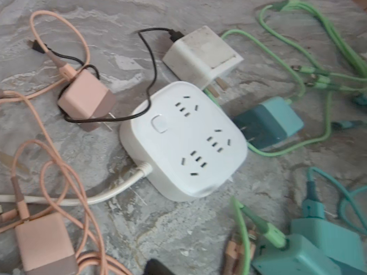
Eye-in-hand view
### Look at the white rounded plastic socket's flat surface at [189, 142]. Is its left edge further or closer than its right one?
Closer

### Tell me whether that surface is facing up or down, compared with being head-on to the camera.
Up

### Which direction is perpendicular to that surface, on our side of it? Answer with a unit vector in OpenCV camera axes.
(0.58, -0.37, -0.72)

